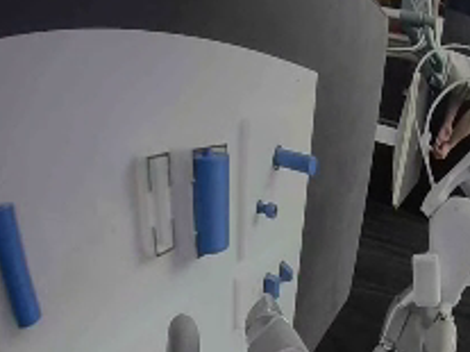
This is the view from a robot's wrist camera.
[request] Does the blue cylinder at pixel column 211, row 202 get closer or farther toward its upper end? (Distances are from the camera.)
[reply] Closer
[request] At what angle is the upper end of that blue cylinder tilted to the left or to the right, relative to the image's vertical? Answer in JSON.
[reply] {"direction": "left", "degrees": 2}
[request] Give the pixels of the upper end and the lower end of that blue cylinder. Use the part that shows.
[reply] column 210, row 150 and column 213, row 254
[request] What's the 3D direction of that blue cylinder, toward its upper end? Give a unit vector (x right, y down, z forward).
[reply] x=0.00, y=-0.97, z=-0.24
